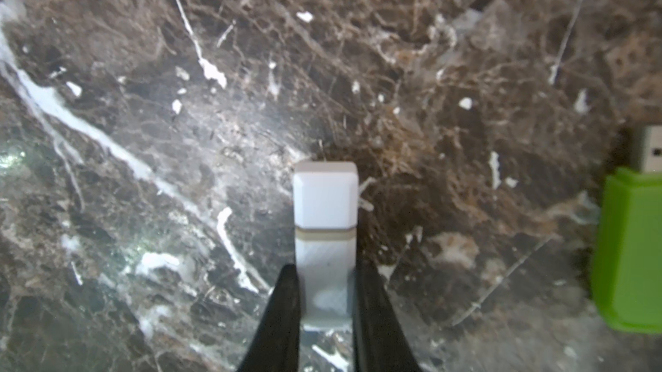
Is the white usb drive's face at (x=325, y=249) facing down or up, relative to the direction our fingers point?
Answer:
up
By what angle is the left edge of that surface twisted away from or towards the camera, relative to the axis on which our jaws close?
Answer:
1° away
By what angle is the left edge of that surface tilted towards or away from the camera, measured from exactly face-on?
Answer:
2° away
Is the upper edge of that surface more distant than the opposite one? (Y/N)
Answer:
N
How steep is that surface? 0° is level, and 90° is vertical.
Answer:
7°
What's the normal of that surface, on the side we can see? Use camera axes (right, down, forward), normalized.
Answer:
x=-0.01, y=0.45, z=-0.89
